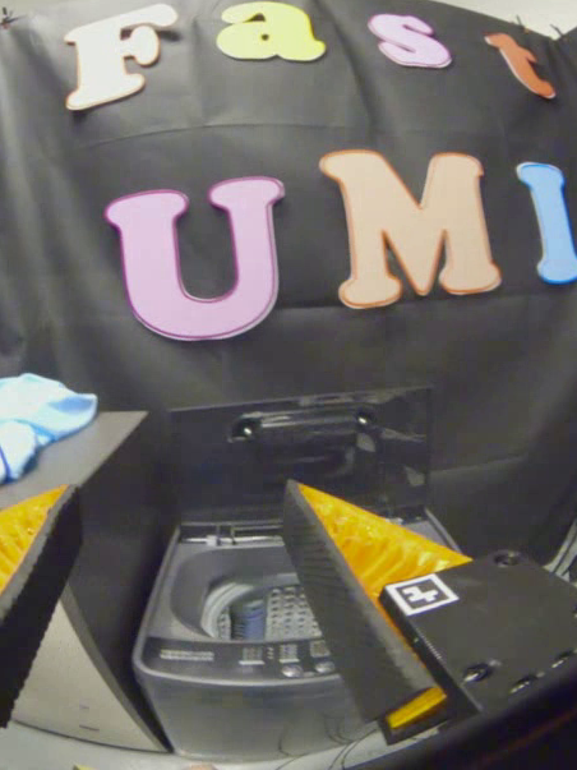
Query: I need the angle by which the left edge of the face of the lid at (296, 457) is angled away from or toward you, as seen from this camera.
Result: 5 deg toward.
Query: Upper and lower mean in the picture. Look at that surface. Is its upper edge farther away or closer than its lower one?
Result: Closer.
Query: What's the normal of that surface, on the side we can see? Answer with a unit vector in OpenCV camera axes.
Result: [0.07, 0.17, -0.98]
